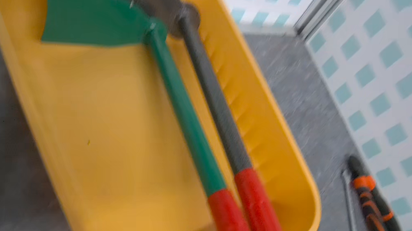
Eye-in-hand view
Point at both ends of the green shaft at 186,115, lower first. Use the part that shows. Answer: 217,192 and 150,24
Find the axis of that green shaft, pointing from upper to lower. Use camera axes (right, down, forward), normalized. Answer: [0.34, 0.69, -0.64]
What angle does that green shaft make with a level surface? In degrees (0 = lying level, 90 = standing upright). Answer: 13°
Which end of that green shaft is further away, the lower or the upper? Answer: upper
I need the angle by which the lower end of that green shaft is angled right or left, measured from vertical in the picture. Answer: 22° right
